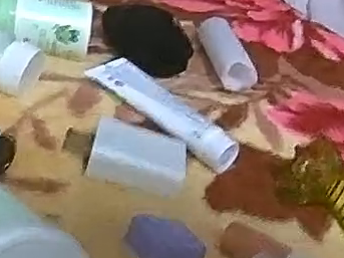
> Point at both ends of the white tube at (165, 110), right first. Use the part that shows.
(234, 163) and (95, 60)
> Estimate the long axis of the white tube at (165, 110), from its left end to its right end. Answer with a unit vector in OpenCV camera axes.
[0.69, 0.51, -0.51]
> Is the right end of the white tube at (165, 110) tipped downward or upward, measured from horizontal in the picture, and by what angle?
37° down.
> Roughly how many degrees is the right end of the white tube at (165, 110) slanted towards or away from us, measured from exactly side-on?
33° towards.
